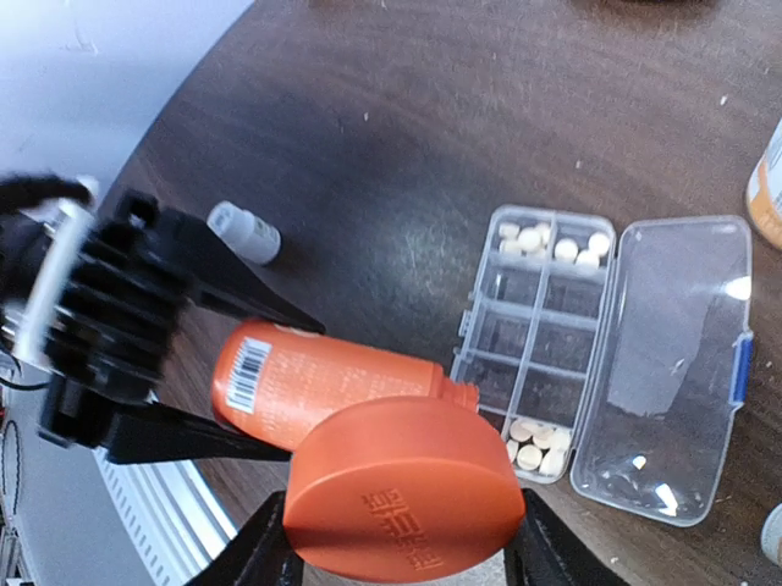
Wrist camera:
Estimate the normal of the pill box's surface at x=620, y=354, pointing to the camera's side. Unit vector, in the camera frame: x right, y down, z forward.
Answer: [-0.41, -0.28, -0.87]
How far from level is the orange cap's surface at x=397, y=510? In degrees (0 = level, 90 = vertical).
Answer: 43°
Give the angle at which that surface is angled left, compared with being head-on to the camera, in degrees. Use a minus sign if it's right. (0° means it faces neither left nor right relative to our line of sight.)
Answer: -5
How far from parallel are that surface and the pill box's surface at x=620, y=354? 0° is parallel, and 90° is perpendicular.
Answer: 42°
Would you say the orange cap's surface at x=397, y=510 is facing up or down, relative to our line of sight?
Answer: down
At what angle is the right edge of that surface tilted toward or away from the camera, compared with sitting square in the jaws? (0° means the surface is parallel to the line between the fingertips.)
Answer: 3° away
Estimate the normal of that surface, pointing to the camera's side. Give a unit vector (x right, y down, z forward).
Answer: [0.04, 0.28, -0.96]
